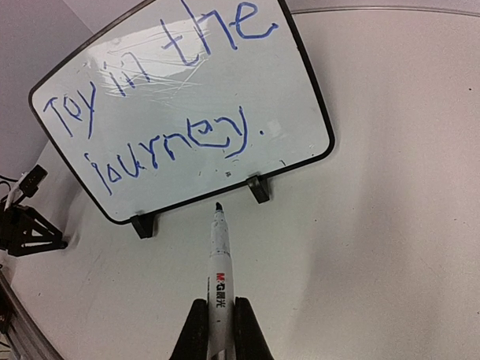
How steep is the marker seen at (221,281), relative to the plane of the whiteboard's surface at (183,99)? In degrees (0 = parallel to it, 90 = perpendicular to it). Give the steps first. Ends: lower (222,359); upper (220,202)
Axis, upper to lower (right, down, forward): (0.06, 0.54, -0.84)
Other normal: (-0.06, 0.60, -0.80)
Result: 82 degrees
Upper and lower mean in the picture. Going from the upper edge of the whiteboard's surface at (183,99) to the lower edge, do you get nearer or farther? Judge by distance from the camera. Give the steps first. Normal (right, down, forward): (-0.06, 0.60, -0.80)
Result: farther
